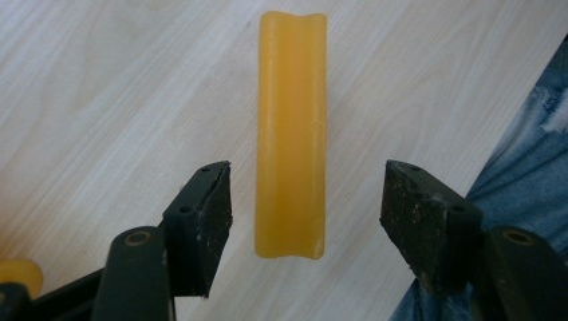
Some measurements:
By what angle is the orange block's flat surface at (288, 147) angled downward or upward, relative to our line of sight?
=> up by 8°
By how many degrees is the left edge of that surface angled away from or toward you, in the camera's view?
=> toward by 1°
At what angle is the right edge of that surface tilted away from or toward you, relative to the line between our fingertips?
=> 0°
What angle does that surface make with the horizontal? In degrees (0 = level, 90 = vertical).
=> 6°
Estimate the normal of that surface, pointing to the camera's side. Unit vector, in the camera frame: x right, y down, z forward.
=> [-0.01, -0.09, -1.00]
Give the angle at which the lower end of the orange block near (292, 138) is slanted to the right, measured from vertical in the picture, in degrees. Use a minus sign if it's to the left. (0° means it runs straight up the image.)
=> -2
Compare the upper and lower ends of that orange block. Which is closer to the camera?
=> lower
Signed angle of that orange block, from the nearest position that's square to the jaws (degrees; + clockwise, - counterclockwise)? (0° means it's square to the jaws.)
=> 2
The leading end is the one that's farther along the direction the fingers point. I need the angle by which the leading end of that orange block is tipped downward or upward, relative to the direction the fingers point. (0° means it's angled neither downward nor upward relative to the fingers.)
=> up by 67°
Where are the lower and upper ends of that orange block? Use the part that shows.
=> (289, 258) and (296, 12)
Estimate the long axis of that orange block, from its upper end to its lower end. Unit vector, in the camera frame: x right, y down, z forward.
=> [-0.03, 0.99, -0.10]
